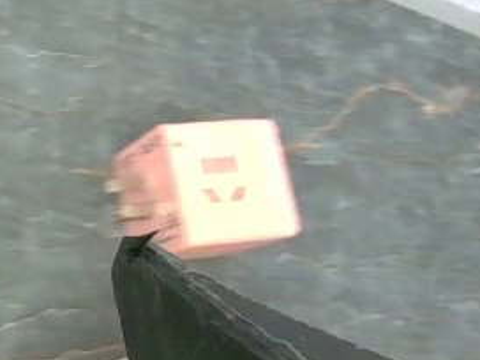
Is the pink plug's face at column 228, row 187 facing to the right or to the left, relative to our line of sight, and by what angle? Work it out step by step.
Normal (right, down, forward): (0.52, -0.25, -0.82)
Result: To the right by 32°
